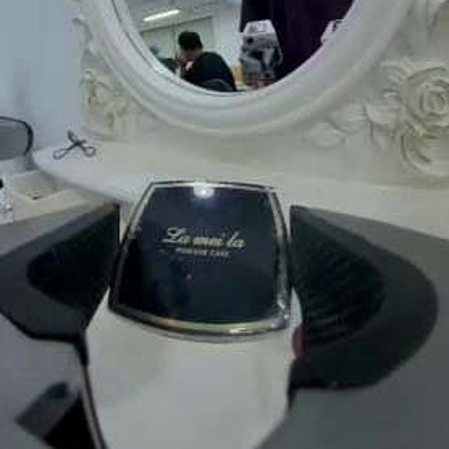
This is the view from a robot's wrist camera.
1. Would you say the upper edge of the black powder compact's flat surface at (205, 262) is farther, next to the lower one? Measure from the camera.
Yes.
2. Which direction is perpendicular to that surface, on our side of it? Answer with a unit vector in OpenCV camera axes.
(0.03, -0.41, -0.91)
